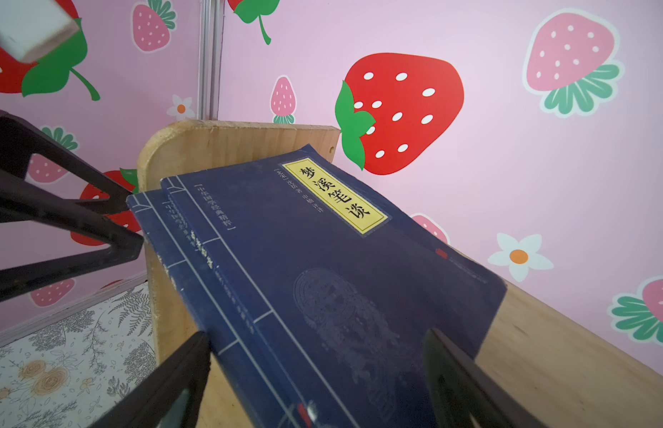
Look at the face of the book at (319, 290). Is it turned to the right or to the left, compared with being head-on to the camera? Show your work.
Normal (right, down, forward): x=0.25, y=-0.77, z=-0.59
Result: to the right
